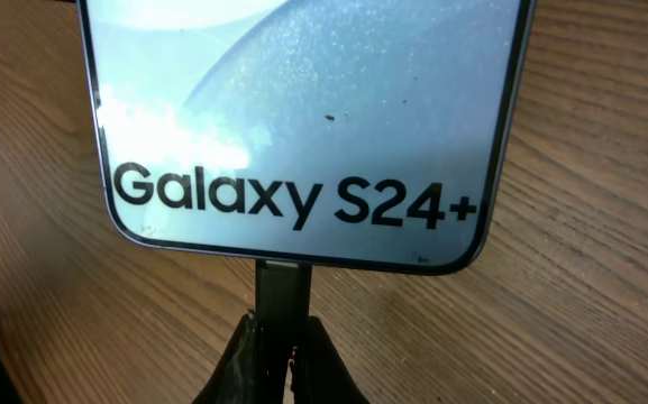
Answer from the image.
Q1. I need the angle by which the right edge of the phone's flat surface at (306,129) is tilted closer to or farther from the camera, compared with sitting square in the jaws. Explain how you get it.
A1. Normal (right, down, forward): [-0.06, 0.30, -0.95]
Line between the fingertips: [1.00, 0.01, 0.08]
Result: 7 degrees closer to the camera

